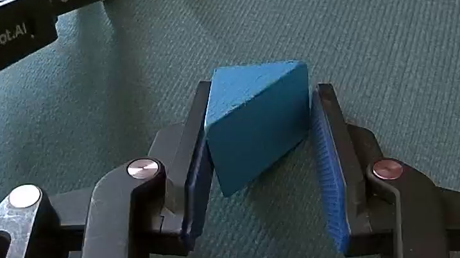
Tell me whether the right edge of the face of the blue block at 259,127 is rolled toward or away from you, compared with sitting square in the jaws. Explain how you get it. Normal (right, down, forward): x=0.62, y=0.44, z=-0.65
Line between the fingertips: x=1.00, y=0.02, z=-0.08
Result: Away from me
